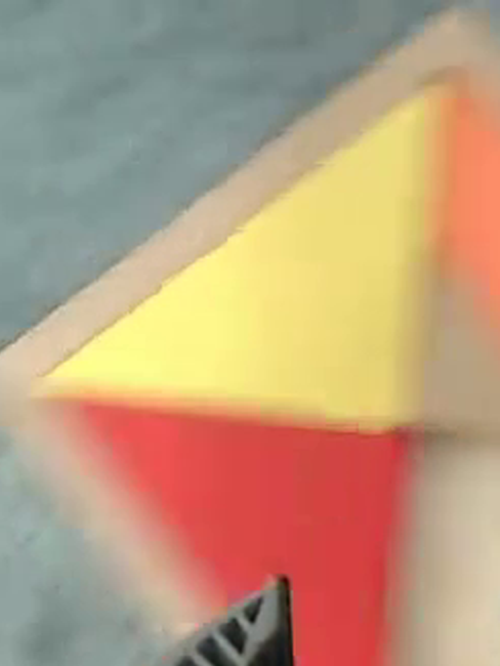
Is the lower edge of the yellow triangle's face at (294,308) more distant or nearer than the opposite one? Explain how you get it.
Normal (right, down, forward): x=-0.22, y=-0.31, z=-0.92
Result: nearer
